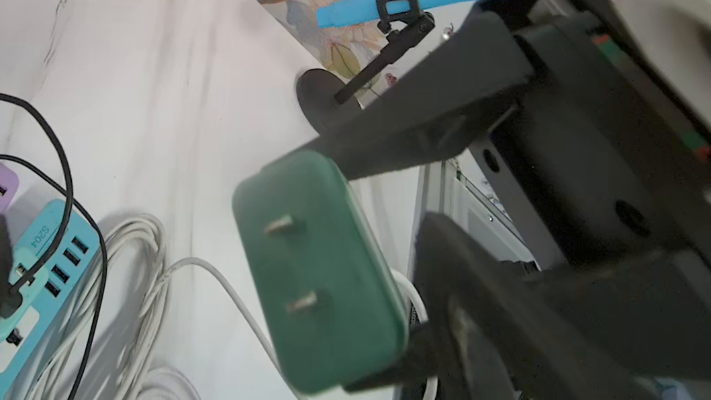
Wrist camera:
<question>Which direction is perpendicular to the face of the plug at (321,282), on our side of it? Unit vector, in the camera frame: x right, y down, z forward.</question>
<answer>[-0.14, -0.06, -0.99]</answer>
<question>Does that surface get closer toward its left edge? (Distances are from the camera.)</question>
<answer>no</answer>
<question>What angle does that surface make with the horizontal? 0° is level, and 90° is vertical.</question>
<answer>60°</answer>
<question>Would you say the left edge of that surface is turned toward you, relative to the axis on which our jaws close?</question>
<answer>no</answer>
